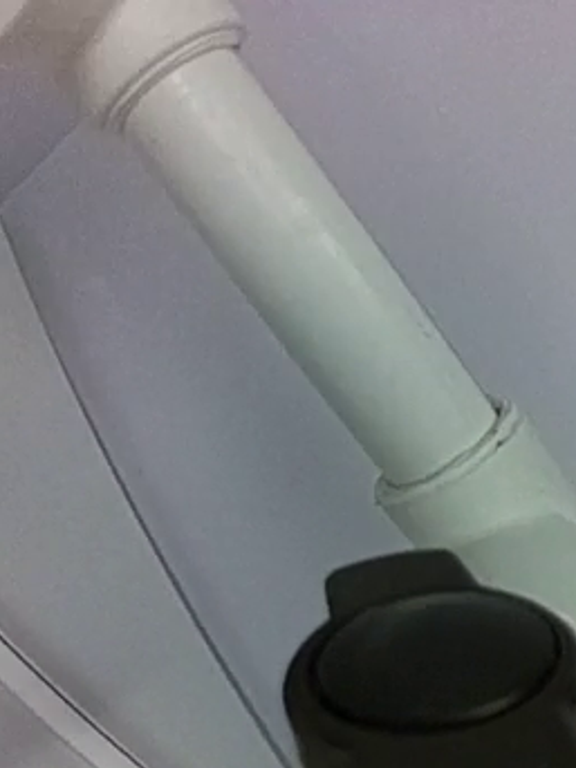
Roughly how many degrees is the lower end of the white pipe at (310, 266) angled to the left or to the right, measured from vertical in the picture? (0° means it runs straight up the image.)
35 deg to the right
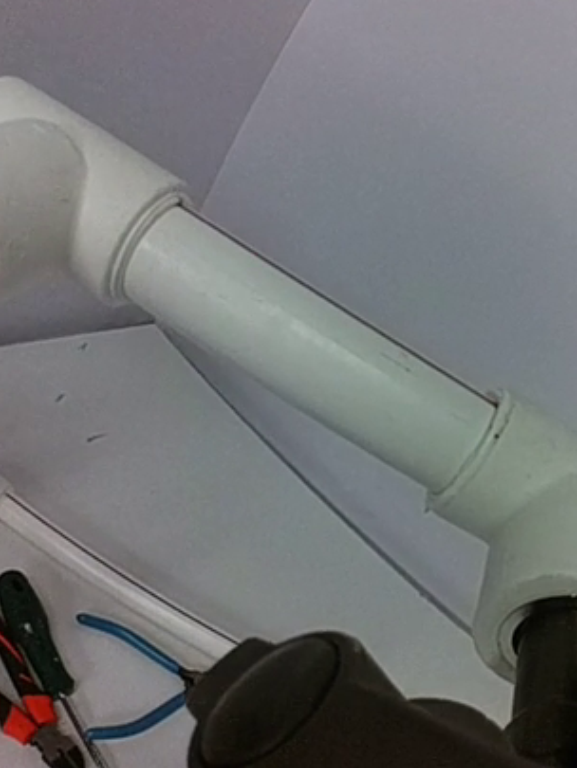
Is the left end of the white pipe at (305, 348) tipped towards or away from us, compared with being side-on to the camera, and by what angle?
6 deg away from us
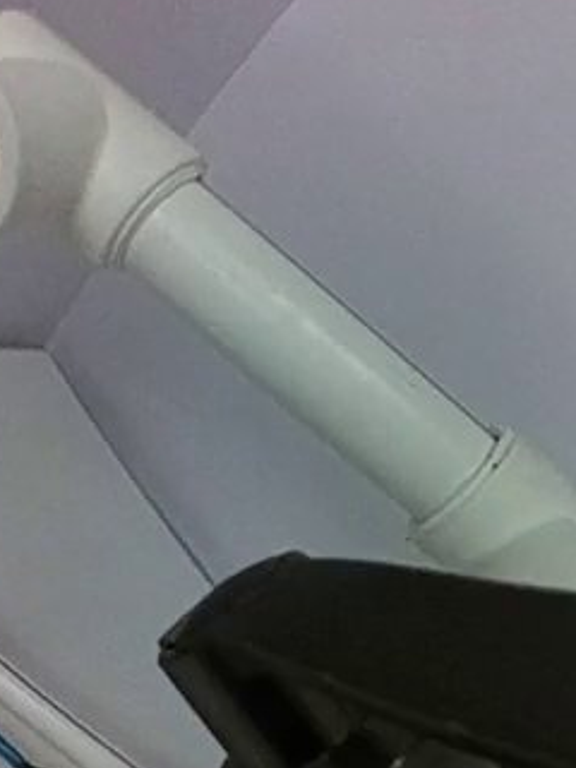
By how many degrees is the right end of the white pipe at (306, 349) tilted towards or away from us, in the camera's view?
2 deg towards us
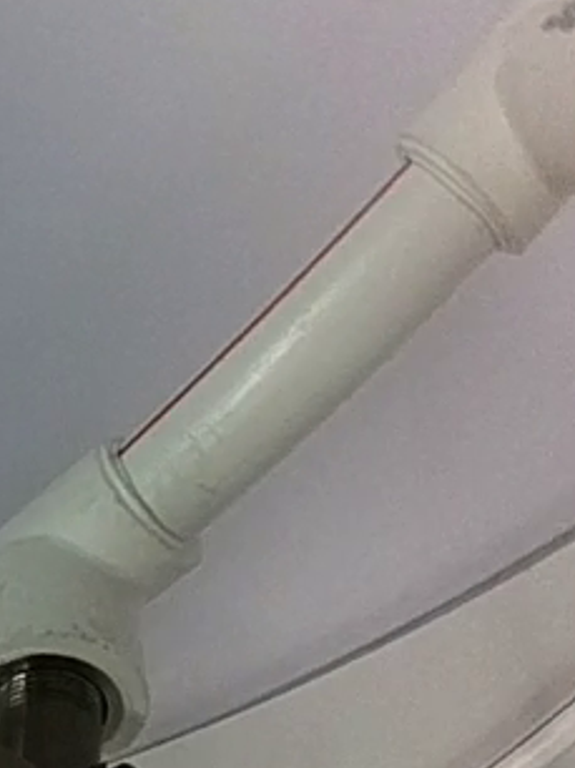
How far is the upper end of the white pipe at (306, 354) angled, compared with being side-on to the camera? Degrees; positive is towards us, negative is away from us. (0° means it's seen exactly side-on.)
-2
